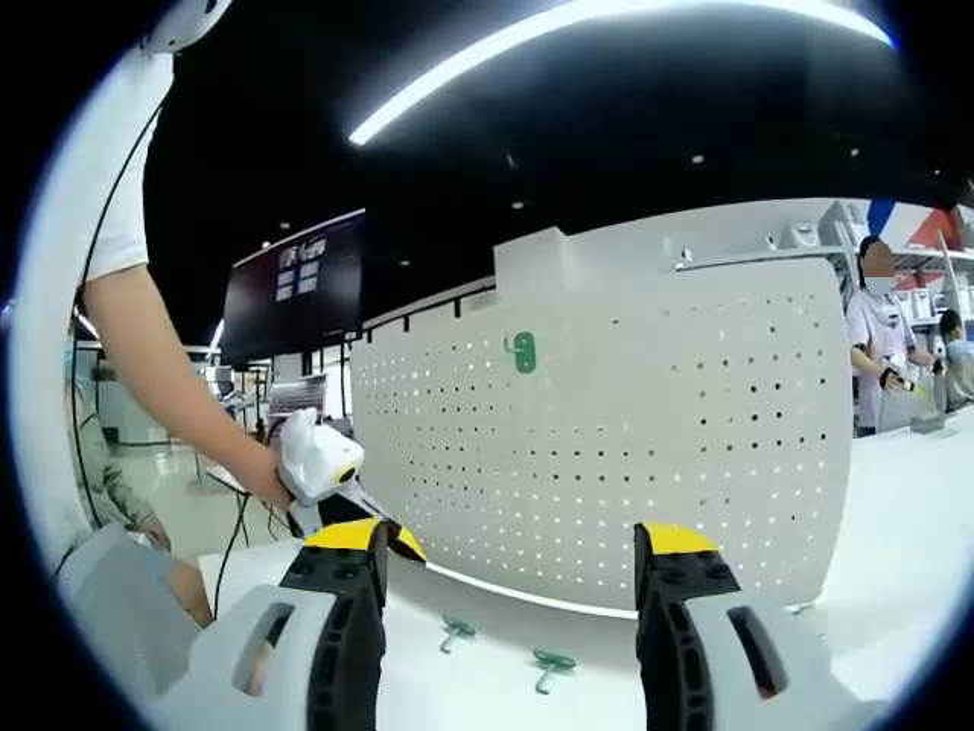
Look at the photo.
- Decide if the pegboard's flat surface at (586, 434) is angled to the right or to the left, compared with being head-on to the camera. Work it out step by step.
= Normal (right, down, forward): x=-0.58, y=-0.03, z=-0.81
Result: Left.
